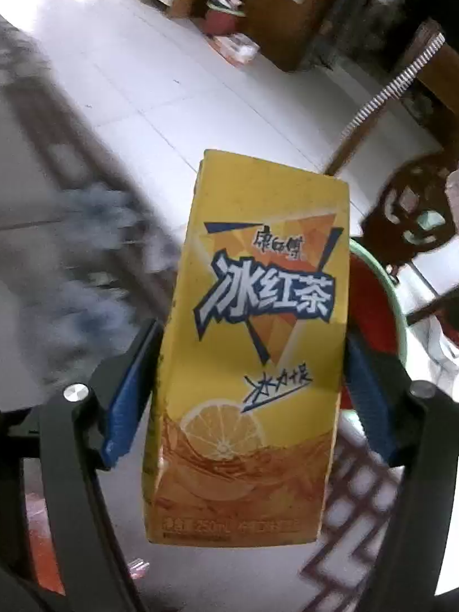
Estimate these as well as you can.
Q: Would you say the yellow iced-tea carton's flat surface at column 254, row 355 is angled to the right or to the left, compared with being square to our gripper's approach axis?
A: to the right
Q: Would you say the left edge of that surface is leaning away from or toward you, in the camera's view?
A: toward me
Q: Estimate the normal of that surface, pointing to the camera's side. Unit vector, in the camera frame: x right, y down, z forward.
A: x=0.20, y=-0.09, z=-0.98
